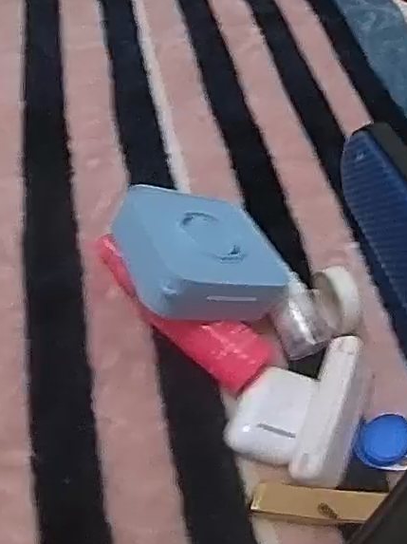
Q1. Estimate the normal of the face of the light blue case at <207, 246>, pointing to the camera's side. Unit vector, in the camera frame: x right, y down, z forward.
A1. [0.48, -0.64, -0.60]

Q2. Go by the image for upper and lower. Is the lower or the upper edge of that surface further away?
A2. upper

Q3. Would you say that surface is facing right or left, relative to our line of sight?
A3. right

